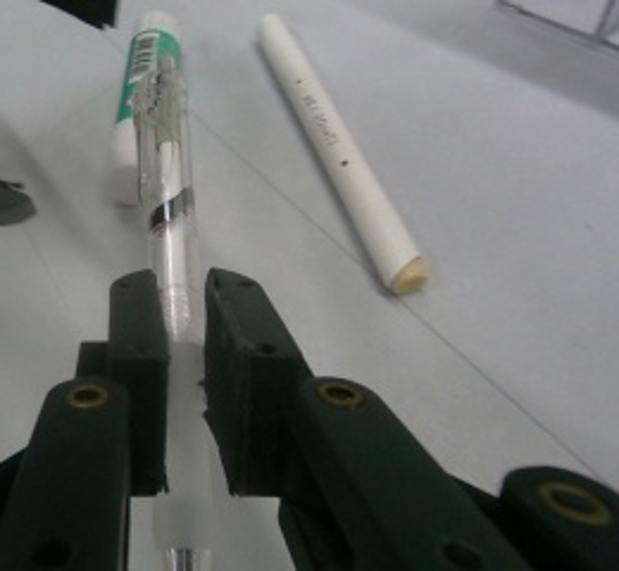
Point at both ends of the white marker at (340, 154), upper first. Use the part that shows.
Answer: (263, 17) and (415, 290)
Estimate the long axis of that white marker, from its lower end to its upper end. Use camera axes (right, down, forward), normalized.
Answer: [-0.32, -0.81, 0.49]
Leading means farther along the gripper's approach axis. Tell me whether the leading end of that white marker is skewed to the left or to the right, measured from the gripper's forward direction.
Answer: to the left
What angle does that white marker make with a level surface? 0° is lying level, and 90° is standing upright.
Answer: 1°
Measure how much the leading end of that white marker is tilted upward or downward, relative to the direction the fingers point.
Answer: upward by 37°
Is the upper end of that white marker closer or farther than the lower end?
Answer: farther
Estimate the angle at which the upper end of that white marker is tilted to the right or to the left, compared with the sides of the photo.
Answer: to the left by 29°
